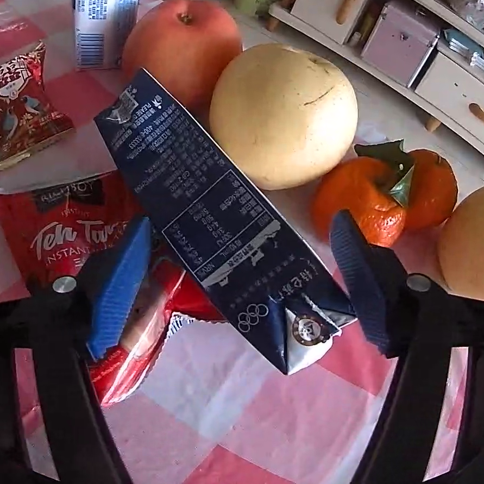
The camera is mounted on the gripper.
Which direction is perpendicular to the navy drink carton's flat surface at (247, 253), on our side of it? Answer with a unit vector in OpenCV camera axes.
[-0.24, -0.05, -0.97]
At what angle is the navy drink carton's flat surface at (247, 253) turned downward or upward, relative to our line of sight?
1 deg up.
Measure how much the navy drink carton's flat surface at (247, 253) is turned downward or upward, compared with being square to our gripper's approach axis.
37 deg up.
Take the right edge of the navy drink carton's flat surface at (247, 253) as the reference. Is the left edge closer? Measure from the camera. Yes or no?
No.
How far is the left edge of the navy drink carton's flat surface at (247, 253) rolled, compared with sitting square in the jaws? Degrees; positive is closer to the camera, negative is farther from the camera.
-14
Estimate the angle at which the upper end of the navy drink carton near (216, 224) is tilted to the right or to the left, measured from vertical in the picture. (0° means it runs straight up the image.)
39 deg left.
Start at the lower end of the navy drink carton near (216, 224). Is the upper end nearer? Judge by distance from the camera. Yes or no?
No.
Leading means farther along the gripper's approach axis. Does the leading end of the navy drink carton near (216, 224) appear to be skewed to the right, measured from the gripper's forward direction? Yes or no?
No.
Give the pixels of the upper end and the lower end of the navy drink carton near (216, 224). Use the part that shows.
(115, 85) and (327, 352)
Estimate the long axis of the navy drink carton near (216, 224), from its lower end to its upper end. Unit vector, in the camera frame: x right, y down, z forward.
[-0.62, -0.76, 0.18]
